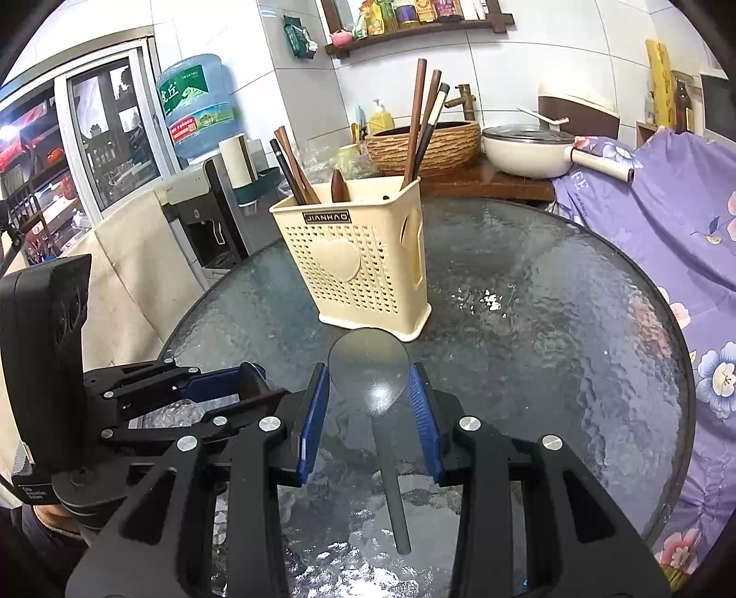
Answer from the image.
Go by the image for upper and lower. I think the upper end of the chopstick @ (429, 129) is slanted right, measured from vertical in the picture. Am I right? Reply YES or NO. YES
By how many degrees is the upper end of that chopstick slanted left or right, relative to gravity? 29 degrees right
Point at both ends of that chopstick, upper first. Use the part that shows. (446, 83) and (412, 175)
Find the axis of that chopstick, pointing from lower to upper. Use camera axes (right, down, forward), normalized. [0.30, -0.84, -0.46]
